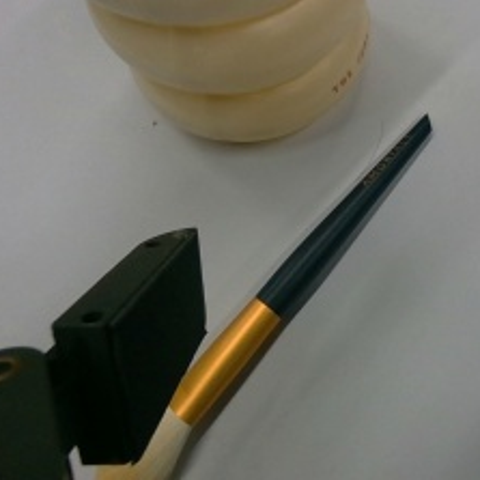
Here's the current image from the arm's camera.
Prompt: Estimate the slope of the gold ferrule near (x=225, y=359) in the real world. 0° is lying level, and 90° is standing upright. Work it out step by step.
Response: Ends: lower (x=177, y=415); upper (x=269, y=309)
Axis, upper to lower (right, down, forward): (-0.67, 0.74, -0.07)
Up: (-0.24, -0.34, -0.91)
Result: 1°

